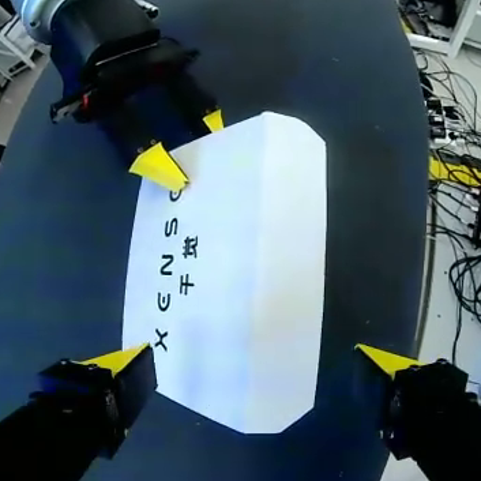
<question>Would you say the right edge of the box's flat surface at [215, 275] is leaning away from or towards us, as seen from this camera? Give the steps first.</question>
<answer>Normal (right, down, forward): [-0.65, -0.19, -0.73]
Result: Towards us</answer>
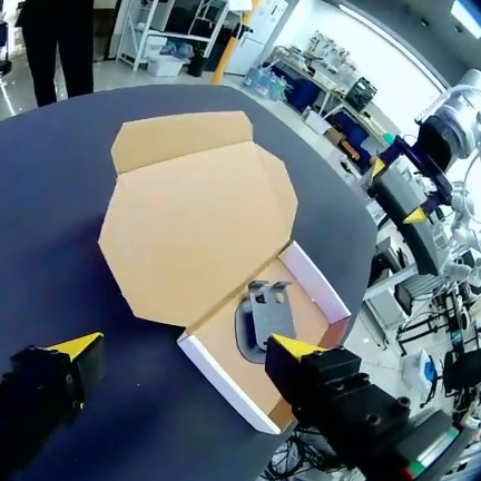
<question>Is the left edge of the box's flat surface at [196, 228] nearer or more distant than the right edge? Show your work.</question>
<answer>Normal (right, down, forward): [0.75, -0.09, -0.66]
Result: Nearer</answer>
